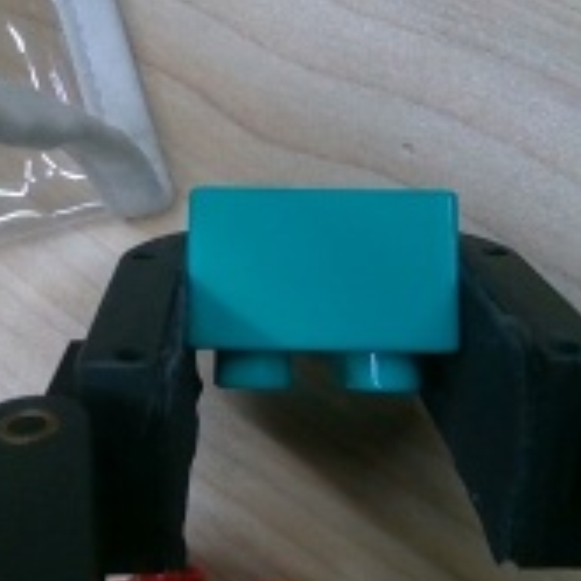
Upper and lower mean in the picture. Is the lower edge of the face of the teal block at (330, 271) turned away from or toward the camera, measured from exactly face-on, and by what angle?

Toward the camera by 5 degrees

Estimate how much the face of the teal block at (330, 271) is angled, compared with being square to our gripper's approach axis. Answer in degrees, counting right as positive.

-5

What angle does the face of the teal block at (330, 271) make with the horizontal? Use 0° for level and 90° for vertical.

6 degrees

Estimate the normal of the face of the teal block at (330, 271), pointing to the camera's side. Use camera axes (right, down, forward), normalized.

x=-0.01, y=-0.06, z=-1.00

